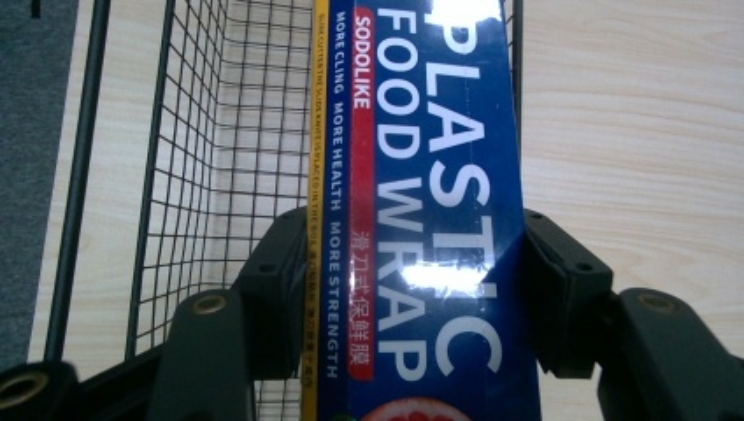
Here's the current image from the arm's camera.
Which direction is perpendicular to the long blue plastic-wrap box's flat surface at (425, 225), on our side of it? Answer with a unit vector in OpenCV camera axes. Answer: x=0.10, y=-0.22, z=-0.97
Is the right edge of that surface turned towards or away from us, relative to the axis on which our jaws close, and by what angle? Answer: away from us by 6°
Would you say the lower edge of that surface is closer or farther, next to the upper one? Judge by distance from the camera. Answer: closer
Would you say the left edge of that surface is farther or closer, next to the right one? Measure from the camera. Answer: closer
